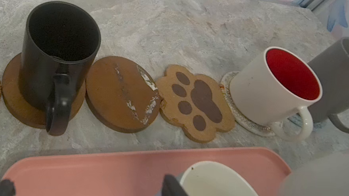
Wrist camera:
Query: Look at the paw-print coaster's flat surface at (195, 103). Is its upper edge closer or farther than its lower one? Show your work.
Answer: Normal (right, down, forward): x=0.51, y=-0.49, z=-0.71
Result: Farther
